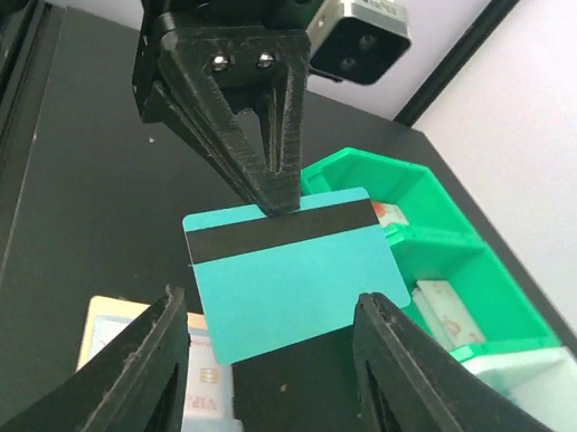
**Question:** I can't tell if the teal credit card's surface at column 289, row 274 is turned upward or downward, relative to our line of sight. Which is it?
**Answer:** Up

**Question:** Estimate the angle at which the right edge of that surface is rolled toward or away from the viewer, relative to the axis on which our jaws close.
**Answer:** Away by 20°

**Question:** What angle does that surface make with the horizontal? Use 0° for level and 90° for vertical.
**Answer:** 25°

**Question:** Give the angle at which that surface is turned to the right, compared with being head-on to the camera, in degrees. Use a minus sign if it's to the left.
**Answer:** 23

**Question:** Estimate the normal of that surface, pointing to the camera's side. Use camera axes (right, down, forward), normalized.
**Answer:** x=0.38, y=-0.34, z=-0.86

